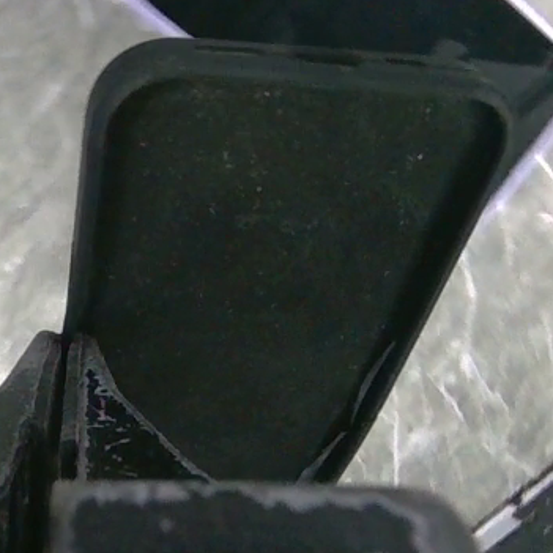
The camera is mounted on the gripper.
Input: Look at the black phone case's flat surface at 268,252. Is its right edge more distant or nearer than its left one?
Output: More distant
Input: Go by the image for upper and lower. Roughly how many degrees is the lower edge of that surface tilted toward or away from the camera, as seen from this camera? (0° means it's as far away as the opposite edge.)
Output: Away from the camera by 40°
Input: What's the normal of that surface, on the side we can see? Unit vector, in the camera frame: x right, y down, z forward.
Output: x=0.23, y=0.65, z=-0.73
